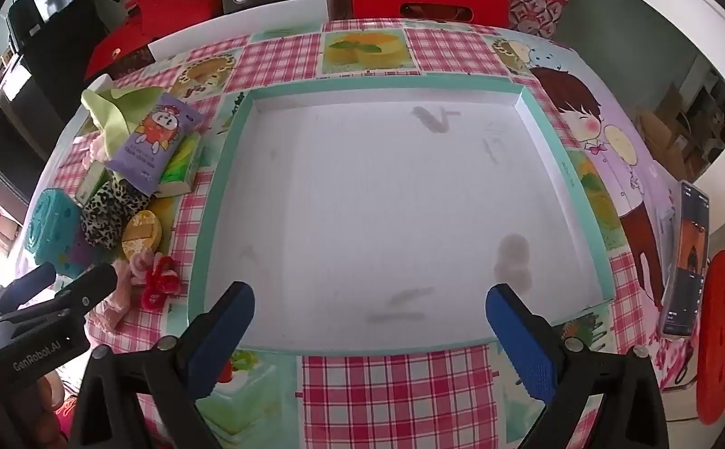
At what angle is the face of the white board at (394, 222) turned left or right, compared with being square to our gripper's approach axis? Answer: Left by 3 degrees.
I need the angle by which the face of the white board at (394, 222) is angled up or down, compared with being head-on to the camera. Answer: Up by 26 degrees.
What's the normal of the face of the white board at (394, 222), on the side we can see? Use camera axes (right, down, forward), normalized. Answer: x=-0.04, y=-0.43, z=-0.90
